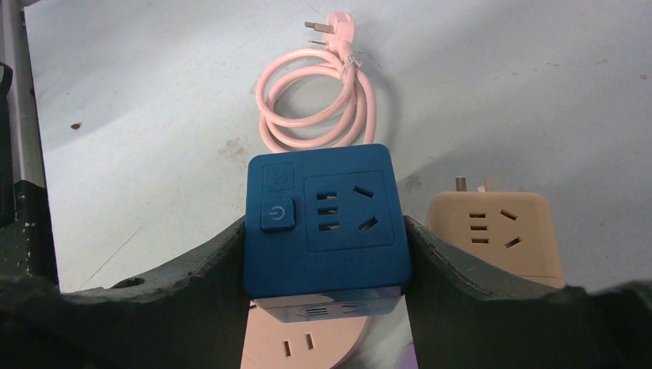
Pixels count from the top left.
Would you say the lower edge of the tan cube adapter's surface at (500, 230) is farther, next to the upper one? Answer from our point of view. No.
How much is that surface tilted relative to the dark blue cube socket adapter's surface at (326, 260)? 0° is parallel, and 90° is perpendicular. 4 deg.
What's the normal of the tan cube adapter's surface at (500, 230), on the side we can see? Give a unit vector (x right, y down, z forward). [-0.16, -0.45, -0.88]
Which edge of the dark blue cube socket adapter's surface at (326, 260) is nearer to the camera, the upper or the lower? The lower edge.
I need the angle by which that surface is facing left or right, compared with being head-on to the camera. 5 deg left.
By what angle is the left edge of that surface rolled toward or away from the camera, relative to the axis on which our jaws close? 4 deg away from the camera.
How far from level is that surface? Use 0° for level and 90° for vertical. 5 deg.
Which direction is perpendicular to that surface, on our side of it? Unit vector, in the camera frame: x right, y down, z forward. [-0.09, -0.46, -0.88]
